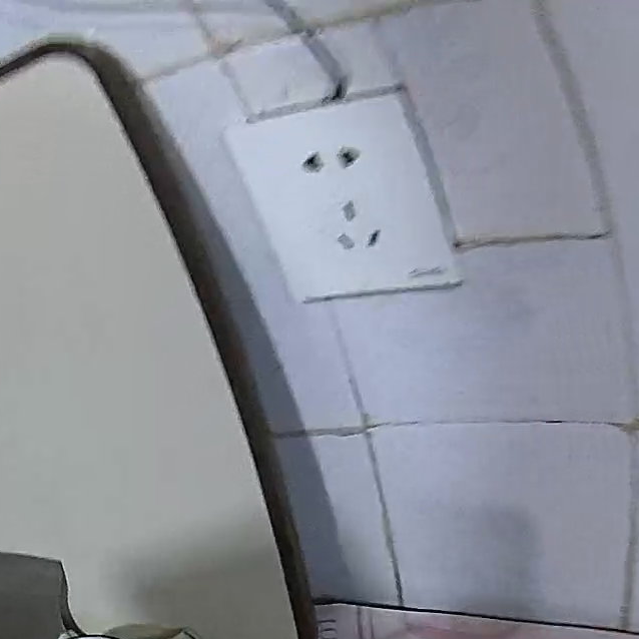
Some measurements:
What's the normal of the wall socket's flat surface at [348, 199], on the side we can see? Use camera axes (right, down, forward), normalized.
(-0.16, 0.39, -0.91)
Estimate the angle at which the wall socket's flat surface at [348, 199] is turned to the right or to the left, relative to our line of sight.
7° left.
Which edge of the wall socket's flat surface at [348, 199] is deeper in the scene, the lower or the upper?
Lower.
